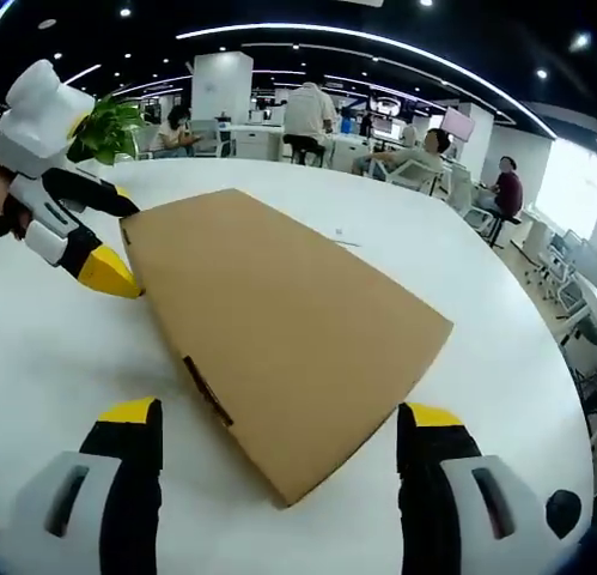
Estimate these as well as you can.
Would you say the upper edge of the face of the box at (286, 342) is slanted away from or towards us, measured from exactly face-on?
away
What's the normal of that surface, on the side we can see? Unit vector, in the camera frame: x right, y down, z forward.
[0.12, -0.77, -0.62]
